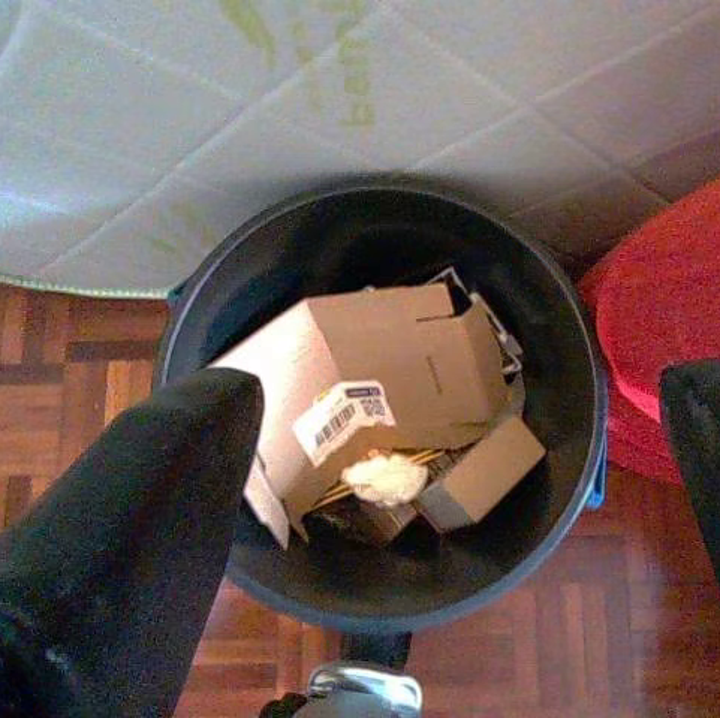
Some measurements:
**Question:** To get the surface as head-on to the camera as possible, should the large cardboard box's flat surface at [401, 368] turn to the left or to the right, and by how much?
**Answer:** Turn it right by 23 degrees

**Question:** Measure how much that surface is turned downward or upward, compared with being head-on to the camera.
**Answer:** Down by 33 degrees

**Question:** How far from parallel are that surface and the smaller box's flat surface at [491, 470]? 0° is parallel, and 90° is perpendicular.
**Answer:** 46 degrees

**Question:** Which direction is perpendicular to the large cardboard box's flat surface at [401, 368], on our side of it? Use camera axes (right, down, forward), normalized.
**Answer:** x=-0.38, y=0.50, z=-0.78

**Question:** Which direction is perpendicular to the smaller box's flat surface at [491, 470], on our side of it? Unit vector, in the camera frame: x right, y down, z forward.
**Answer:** x=-0.01, y=-0.15, z=-0.99

